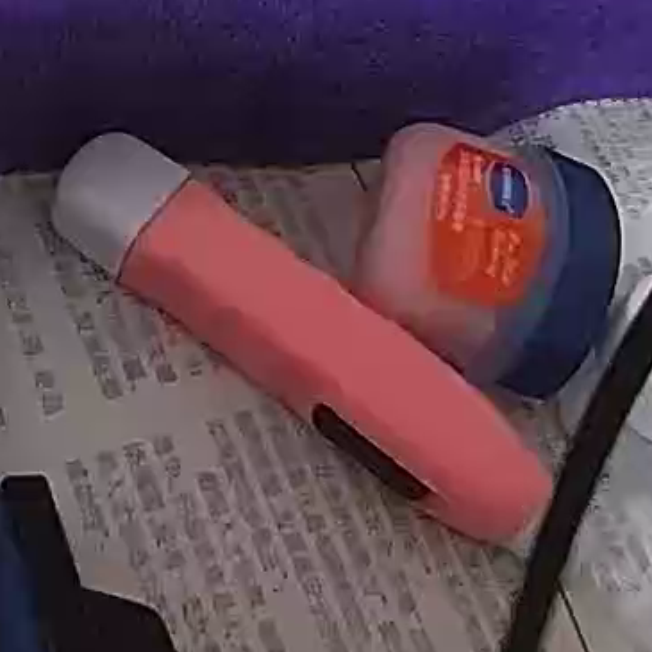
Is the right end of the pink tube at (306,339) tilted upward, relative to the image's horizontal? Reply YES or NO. NO
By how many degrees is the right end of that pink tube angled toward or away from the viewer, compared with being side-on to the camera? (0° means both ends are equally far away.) away from the viewer by 1 degree
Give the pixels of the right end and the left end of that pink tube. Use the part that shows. (534,521) and (70,161)
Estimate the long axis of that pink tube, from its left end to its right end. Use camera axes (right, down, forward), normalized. (0.80, 0.60, 0.03)
